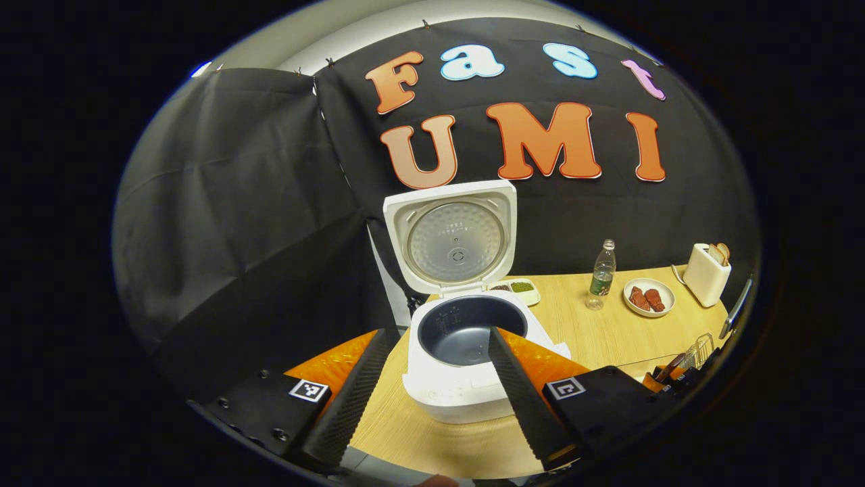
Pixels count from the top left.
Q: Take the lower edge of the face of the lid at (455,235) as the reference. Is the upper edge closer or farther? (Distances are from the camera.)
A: Closer.
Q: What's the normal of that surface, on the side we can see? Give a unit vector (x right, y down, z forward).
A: (0.00, 0.54, -0.84)
